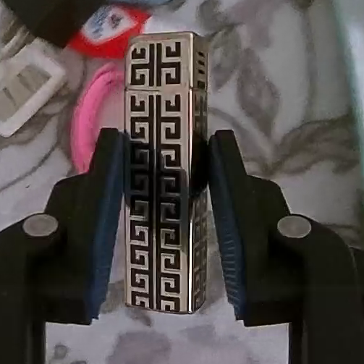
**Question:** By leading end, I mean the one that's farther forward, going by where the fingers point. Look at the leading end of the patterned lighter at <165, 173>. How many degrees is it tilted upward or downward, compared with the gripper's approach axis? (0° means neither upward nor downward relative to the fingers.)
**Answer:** Upward by 63 degrees

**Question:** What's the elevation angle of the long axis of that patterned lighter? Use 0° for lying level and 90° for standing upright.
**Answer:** 10 degrees

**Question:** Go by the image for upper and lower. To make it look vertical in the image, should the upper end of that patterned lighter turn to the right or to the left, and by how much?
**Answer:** Turn it to the left by 1 degree

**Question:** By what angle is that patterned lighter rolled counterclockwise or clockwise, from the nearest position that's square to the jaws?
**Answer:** 0 degrees

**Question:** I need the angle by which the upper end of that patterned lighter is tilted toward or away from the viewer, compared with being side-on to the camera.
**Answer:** Toward the viewer by 7 degrees

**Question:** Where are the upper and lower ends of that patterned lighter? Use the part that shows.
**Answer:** <166, 31> and <164, 312>

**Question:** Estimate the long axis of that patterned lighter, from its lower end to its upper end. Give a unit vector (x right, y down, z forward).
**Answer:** x=0.01, y=-0.99, z=-0.13

